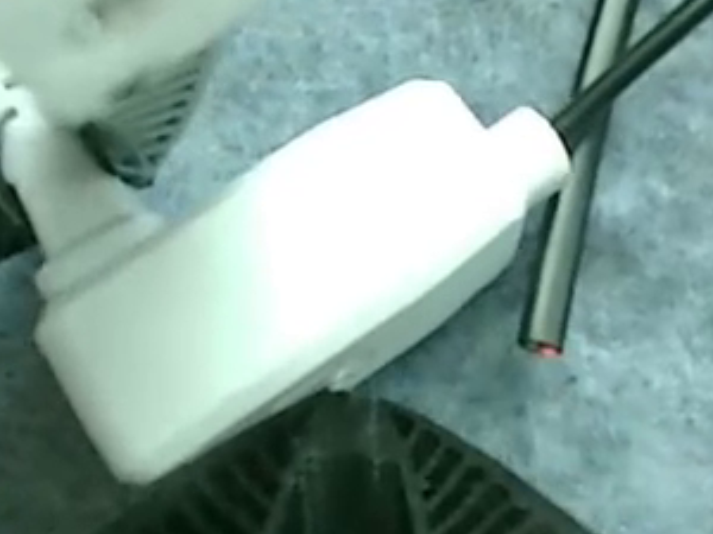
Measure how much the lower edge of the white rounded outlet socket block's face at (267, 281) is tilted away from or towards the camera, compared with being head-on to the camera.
7° towards
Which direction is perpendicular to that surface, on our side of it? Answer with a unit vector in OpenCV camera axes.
(0.01, -0.13, -0.99)
